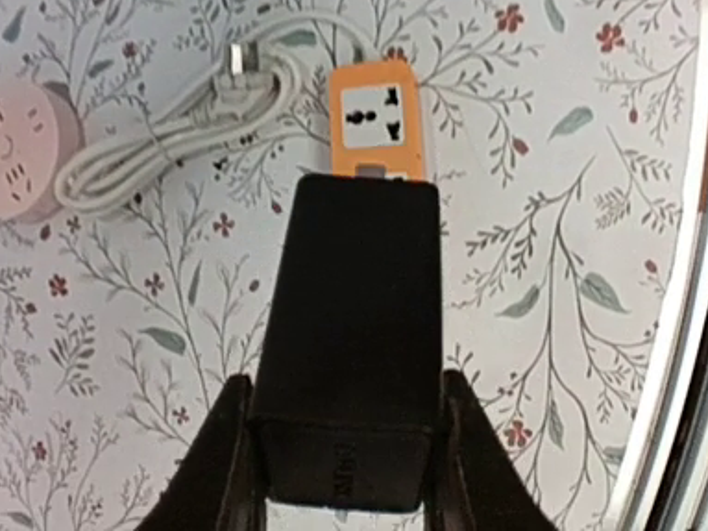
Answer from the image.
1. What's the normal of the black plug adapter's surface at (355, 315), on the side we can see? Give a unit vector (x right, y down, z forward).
[0.03, -0.61, -0.79]
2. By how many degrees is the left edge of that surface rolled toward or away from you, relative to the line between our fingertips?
1 deg toward me
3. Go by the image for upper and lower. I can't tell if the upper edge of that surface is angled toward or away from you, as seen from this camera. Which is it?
away from me
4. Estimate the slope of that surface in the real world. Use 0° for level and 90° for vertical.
41 deg
